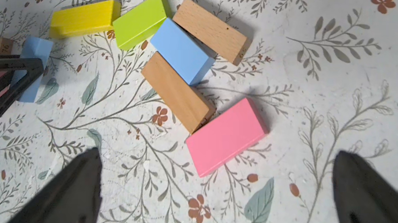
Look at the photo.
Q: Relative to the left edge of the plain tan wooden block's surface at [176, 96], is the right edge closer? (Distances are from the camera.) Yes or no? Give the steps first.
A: Normal (right, down, forward): (-0.45, -0.05, -0.89)
Result: yes
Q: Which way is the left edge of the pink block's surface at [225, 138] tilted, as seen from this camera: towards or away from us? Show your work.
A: Normal (right, down, forward): (-0.45, -0.08, -0.89)
Result: away from us
